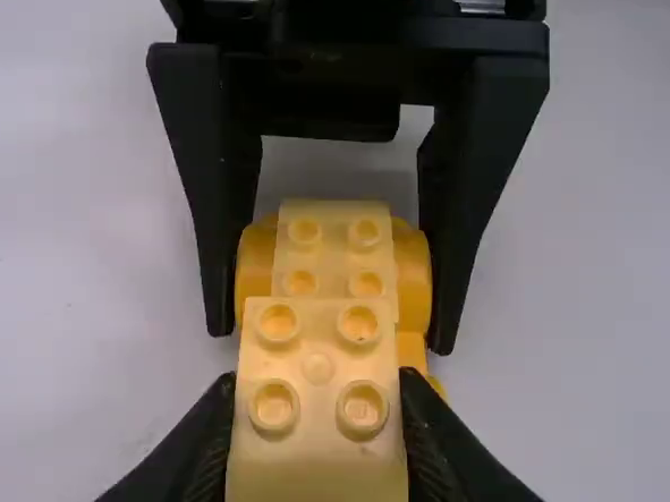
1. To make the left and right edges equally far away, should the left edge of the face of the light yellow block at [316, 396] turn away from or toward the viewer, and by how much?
turn it 1° away from the viewer
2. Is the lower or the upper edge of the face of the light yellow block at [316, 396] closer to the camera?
lower
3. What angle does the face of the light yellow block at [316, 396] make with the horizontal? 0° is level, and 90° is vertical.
1°
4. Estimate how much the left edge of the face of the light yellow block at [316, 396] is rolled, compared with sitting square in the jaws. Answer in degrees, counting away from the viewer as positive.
-1
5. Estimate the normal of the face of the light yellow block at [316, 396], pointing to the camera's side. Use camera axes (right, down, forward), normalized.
[0.05, -0.54, -0.84]
